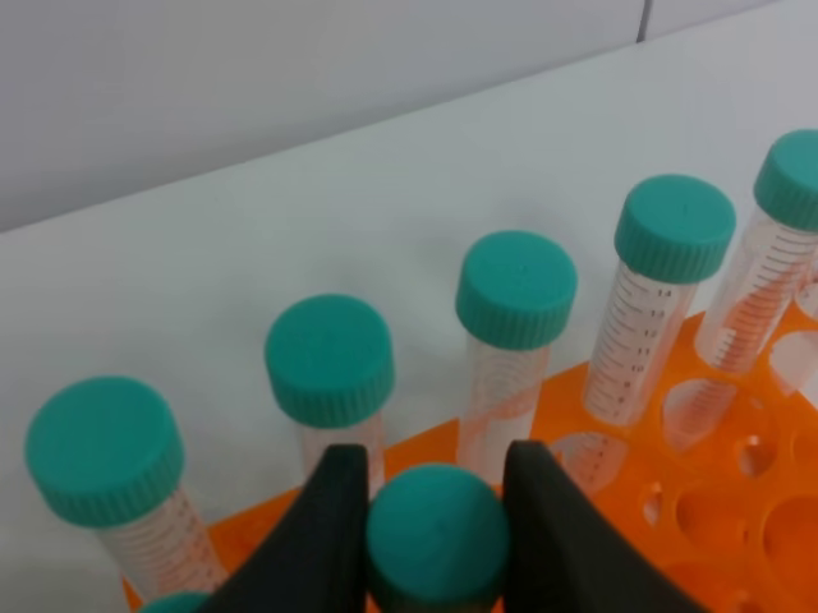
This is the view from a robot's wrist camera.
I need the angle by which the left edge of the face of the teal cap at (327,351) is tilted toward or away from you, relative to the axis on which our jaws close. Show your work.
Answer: Normal (right, down, forward): (0.03, -0.53, -0.85)
Line between the fingertips: (1.00, -0.01, -0.01)
Result: 2° toward
